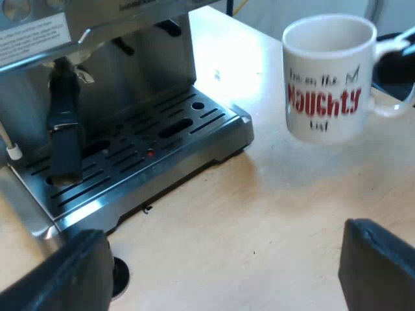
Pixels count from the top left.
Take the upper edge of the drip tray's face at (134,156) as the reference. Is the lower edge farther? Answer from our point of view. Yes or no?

No.

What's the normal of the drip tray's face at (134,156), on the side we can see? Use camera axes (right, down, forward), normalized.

x=0.03, y=-0.72, z=-0.69

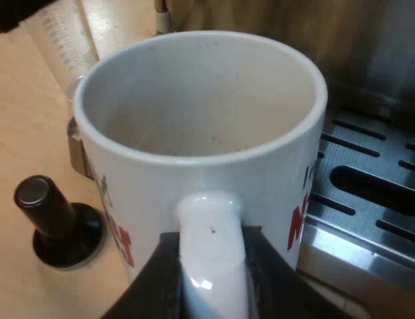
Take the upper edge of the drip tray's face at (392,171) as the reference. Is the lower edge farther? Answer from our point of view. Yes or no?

No.

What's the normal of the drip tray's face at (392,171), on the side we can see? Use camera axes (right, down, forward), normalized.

x=-0.07, y=-0.61, z=-0.79

